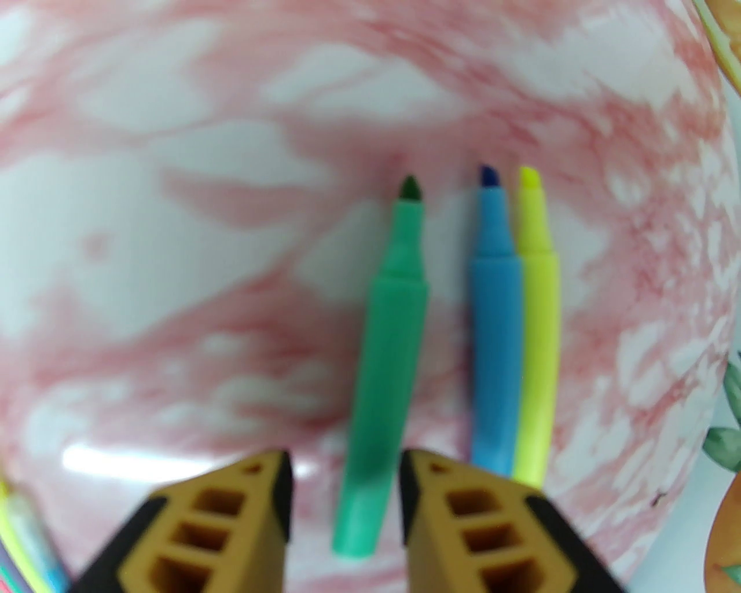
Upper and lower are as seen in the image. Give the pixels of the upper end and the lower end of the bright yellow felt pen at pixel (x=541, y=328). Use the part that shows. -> (x=527, y=166) and (x=530, y=487)
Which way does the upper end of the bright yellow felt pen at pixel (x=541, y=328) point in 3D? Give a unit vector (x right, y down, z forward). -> (-0.10, -0.99, -0.12)
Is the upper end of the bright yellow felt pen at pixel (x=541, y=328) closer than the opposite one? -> Yes.
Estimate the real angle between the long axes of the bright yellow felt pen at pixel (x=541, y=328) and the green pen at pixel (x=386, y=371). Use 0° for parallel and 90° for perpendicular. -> 14 degrees.
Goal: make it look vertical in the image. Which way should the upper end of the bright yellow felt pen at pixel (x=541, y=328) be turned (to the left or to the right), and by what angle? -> Turn it to the right by 1 degree.
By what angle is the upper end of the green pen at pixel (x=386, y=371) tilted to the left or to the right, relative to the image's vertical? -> To the right by 9 degrees.
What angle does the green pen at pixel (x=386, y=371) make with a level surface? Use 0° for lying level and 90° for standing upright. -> 3 degrees.
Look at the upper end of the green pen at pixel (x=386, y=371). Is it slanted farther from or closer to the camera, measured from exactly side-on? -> Closer to the camera.
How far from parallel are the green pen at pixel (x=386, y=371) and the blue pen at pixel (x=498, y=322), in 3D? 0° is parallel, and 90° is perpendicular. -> 12 degrees.
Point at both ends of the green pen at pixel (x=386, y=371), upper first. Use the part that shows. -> (x=412, y=176) and (x=352, y=557)
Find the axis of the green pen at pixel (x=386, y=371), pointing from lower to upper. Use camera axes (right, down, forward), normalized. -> (0.13, -0.99, -0.07)
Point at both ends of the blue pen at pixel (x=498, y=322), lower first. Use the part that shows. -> (x=491, y=476) and (x=487, y=165)
